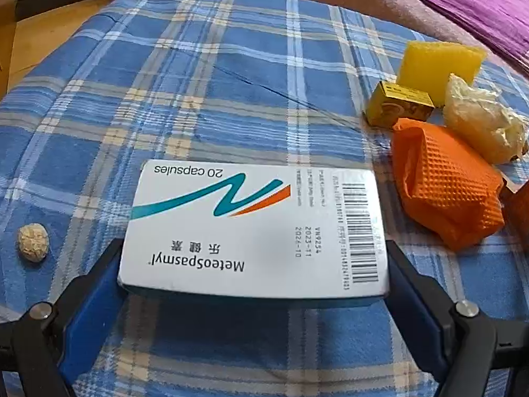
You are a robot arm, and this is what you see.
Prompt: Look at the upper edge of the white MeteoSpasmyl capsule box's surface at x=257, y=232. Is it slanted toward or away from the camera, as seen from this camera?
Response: away

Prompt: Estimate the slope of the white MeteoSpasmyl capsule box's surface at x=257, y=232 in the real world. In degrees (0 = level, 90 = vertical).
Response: 6°

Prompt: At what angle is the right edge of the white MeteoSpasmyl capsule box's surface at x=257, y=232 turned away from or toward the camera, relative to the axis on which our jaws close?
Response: away by 1°

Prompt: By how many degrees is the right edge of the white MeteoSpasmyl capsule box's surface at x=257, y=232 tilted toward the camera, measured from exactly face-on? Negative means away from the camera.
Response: -2

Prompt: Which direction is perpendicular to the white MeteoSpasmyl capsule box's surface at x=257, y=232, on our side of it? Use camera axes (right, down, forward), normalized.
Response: x=0.06, y=-0.49, z=-0.87

